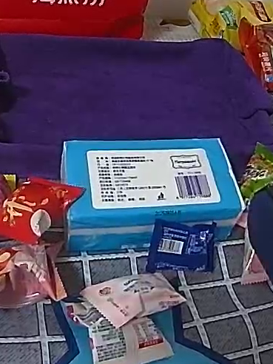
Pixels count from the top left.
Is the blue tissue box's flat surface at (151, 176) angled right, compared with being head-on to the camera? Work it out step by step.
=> Normal (right, down, forward): [0.17, -0.59, -0.79]
Result: Yes.
